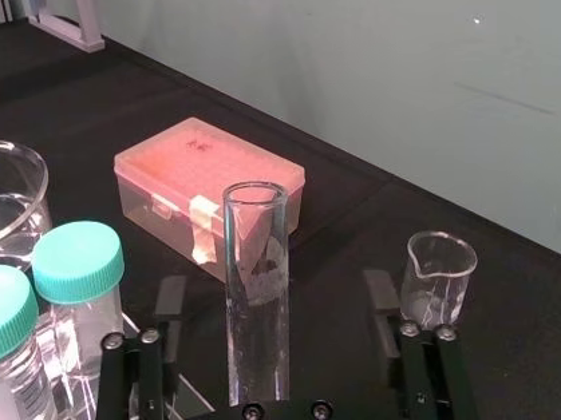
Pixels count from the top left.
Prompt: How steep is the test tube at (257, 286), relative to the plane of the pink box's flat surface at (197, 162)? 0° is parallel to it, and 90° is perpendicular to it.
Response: 77°.

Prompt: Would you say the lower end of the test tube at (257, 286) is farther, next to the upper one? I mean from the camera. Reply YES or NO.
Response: YES

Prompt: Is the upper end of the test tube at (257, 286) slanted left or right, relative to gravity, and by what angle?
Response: 2° left.

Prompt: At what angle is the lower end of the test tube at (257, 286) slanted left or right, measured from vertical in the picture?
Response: 1° right.

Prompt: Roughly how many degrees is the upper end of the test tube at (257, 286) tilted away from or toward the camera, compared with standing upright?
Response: 13° away.

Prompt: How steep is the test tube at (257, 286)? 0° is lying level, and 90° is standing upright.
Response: 77°.

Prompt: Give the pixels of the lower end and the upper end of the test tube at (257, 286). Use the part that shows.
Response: (258, 405) and (255, 181)

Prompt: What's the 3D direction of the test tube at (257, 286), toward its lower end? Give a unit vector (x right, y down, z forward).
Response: (0.00, 0.89, 0.45)

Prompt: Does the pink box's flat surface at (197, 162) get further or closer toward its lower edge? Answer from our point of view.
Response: Closer.

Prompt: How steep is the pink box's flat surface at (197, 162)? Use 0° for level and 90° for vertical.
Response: 1°.

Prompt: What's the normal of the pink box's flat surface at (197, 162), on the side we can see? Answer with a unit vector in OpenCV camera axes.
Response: (0.05, -0.77, -0.64)

